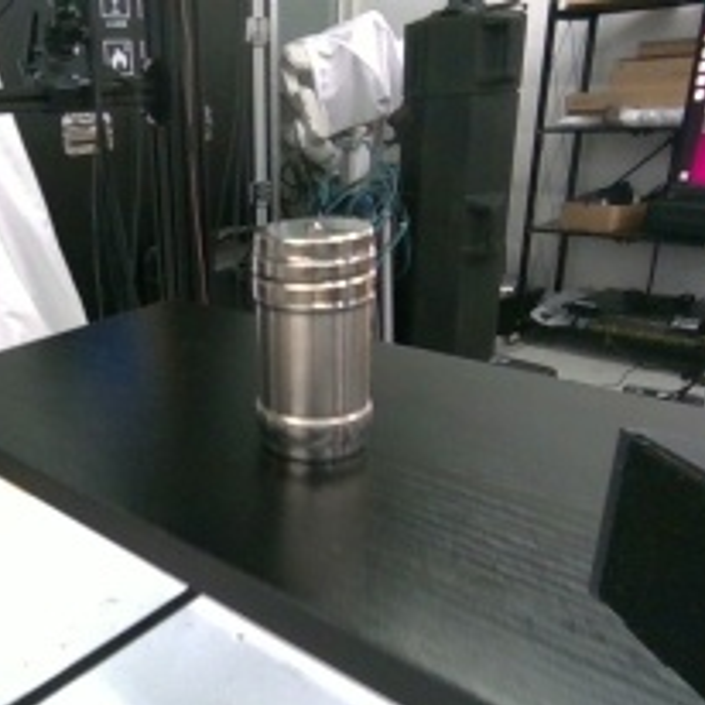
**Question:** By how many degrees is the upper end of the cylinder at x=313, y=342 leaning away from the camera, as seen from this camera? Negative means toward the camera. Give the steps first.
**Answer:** Ends: upper x=311, y=219; lower x=315, y=463
Axis, lower to upper (right, down, forward): [0.00, -0.95, -0.31]
Result: -18

